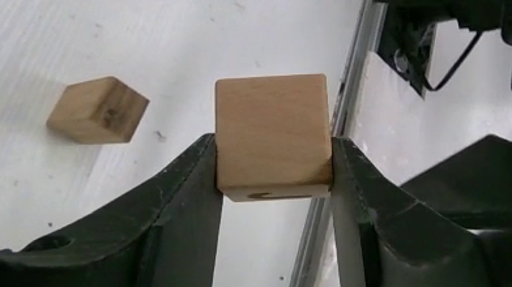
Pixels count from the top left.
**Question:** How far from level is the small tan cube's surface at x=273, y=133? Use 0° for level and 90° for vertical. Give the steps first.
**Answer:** Normal (right, down, forward): x=-0.13, y=-0.25, z=-0.96
Up: x=0.68, y=-0.02, z=-0.74
Result: 51 degrees

